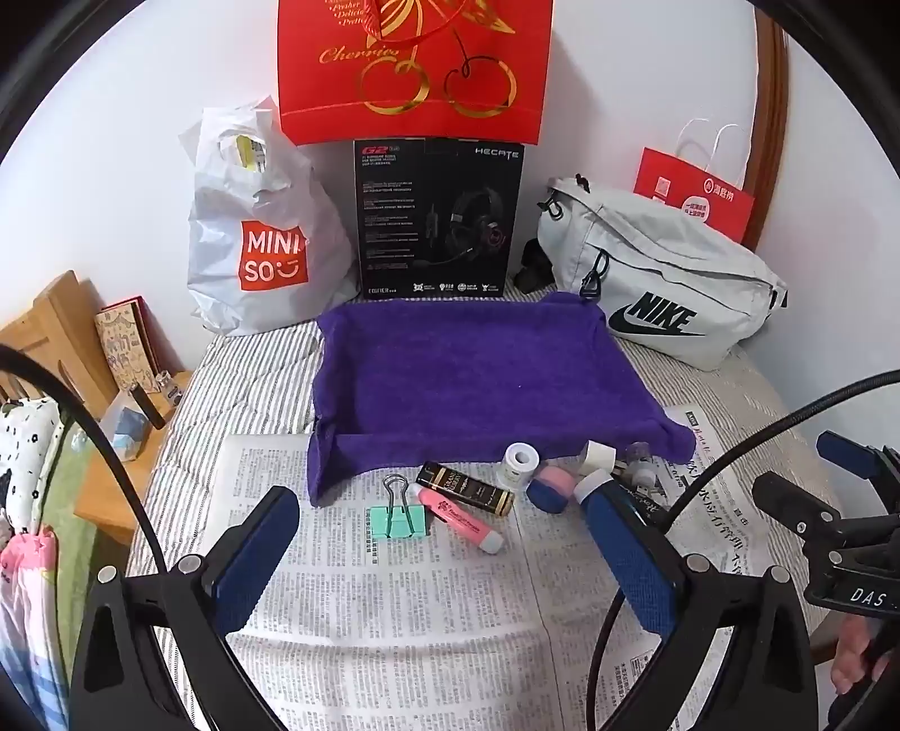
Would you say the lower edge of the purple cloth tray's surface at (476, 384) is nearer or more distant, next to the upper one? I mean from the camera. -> nearer
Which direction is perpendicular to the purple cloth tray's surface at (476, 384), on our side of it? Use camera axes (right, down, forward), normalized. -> [0.05, -0.74, -0.67]
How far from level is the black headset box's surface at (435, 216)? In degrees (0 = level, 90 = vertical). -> 89°
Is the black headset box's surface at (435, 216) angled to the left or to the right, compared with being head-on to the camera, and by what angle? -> right by 6°
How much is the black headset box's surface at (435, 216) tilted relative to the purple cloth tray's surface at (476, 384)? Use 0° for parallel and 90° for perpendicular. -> 90°
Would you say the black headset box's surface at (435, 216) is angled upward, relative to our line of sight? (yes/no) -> no
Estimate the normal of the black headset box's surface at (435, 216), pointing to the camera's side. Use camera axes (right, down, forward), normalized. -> [0.13, 0.67, -0.73]
